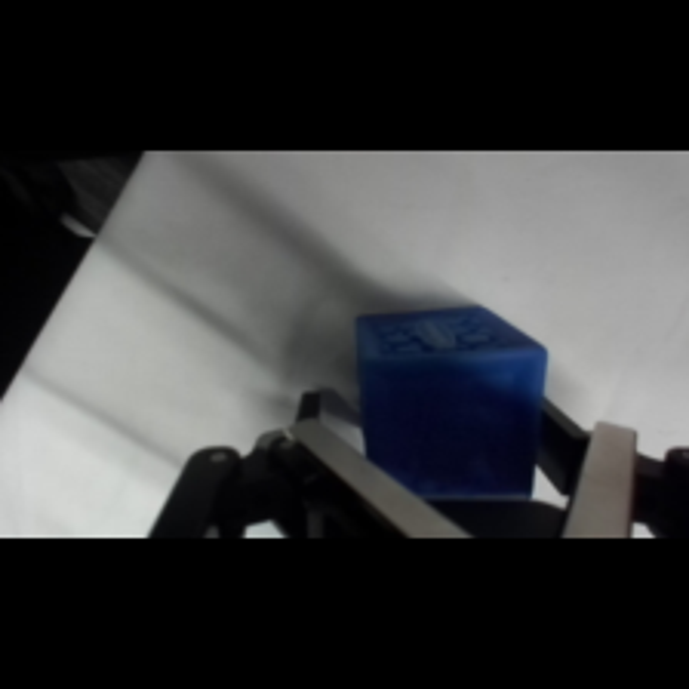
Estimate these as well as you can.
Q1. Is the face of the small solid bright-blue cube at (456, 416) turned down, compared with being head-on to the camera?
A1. Yes

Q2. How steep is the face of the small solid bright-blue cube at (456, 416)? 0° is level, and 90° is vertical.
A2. 2 degrees

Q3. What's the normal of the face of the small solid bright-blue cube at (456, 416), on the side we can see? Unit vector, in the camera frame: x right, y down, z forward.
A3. [0.00, 0.28, -0.96]

